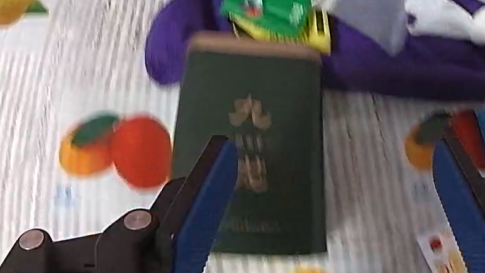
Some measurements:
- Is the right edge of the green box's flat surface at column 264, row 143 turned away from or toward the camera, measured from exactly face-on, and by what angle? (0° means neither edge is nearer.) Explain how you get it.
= Normal (right, down, forward): x=0.01, y=-0.33, z=-0.95
Result: 3 degrees away from the camera.
